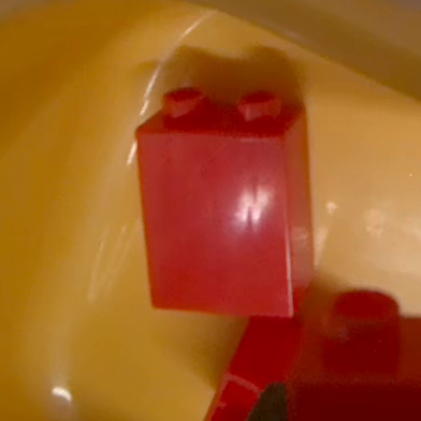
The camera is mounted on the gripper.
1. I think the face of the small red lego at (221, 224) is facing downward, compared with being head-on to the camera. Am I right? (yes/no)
Yes
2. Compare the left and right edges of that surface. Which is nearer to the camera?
Right
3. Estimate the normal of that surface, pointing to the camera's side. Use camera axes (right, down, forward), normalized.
x=-0.35, y=0.44, z=-0.83
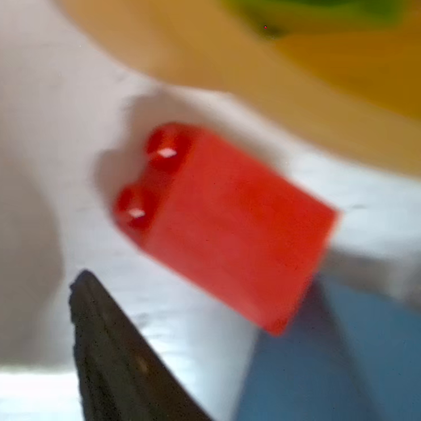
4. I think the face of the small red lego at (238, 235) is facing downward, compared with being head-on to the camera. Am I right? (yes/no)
Yes
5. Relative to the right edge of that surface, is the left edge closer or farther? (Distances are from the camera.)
Closer
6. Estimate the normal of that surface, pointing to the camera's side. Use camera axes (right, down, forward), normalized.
x=0.54, y=0.23, z=-0.81
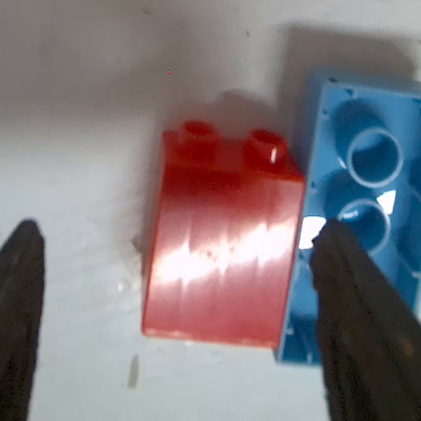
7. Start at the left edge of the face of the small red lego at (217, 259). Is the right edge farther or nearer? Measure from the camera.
Farther
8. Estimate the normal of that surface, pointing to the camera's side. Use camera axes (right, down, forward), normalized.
x=0.11, y=0.52, z=-0.85
